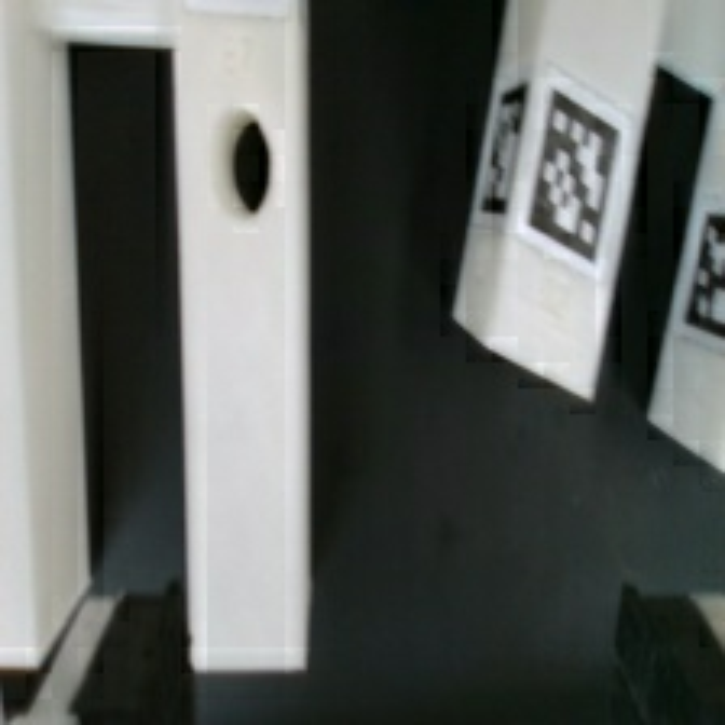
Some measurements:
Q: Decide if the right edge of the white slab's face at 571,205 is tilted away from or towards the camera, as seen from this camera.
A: Away
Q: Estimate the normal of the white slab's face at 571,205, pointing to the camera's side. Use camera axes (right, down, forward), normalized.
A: (0.08, 0.16, -0.98)
